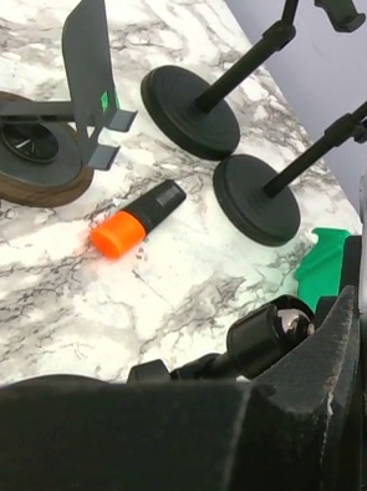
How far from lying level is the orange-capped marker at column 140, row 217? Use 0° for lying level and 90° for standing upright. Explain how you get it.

Ends: right column 178, row 186; left column 99, row 250
Axis, left to right (right, down, forward): x=0.43, y=-0.49, z=0.76
Up: x=0.57, y=-0.47, z=-0.68
Result: 2 degrees

